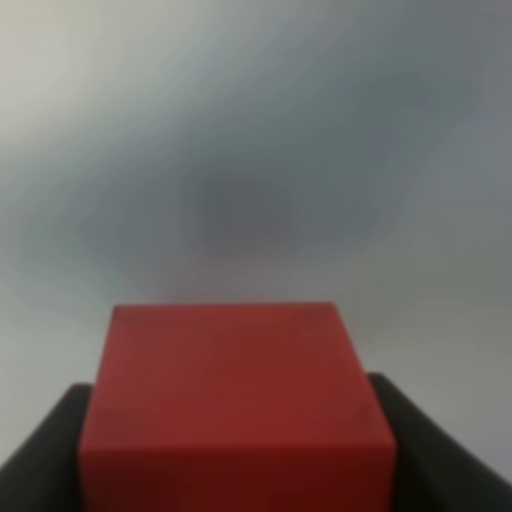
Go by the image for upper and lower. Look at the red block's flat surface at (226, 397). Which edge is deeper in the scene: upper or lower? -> upper
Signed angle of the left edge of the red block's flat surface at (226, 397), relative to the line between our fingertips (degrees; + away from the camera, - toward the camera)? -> 1
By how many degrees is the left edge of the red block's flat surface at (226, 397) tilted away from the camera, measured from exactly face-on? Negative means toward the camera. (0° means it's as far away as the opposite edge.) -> -2
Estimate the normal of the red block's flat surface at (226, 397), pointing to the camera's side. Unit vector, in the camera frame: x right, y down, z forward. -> x=0.03, y=-0.89, z=-0.45
